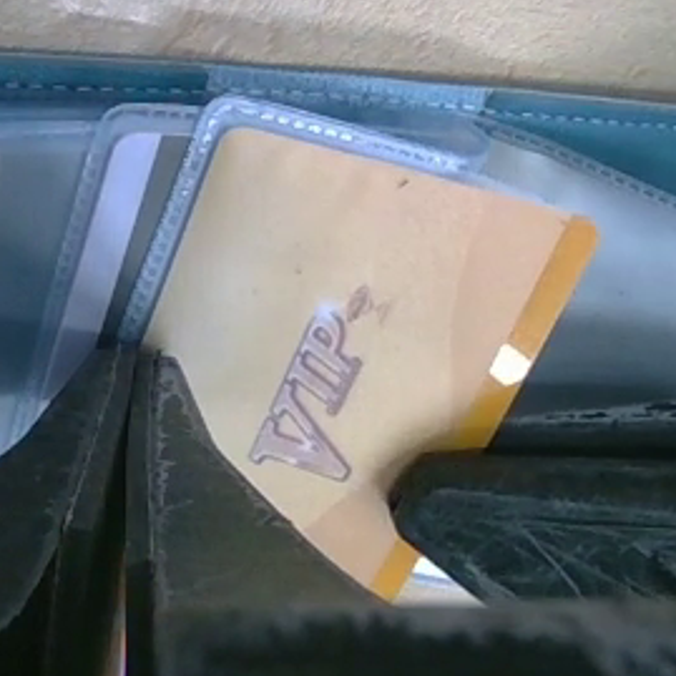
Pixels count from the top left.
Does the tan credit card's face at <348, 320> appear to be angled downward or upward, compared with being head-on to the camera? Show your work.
Normal (right, down, forward): [0.25, 0.59, -0.77]
Result: down
